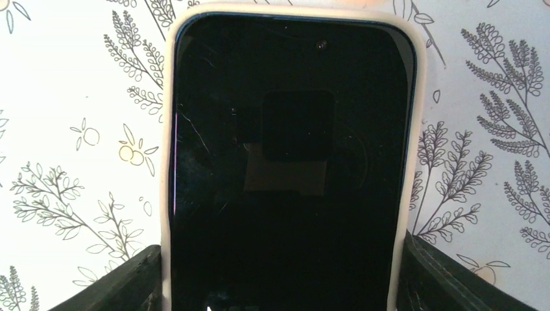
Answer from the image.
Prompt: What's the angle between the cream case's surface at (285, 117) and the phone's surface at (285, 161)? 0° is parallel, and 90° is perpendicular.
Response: 1°

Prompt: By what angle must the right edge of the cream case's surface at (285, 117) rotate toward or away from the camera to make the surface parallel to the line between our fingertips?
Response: turn it toward the camera by 3°

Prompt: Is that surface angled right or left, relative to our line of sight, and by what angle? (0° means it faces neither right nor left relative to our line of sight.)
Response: right by 3°

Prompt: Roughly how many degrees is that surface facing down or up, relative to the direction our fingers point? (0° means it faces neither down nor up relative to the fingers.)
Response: up by 19°

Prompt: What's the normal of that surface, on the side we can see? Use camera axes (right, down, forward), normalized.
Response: [0.02, 0.11, -0.99]

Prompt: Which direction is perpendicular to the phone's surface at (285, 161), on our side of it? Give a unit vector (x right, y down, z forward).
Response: [0.01, 0.10, -1.00]

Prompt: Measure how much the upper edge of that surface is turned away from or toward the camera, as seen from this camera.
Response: toward by 7°

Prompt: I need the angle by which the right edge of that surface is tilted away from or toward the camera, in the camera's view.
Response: away by 3°

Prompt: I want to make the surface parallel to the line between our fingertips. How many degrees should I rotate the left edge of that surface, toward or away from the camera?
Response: turn it away from the camera by 3°

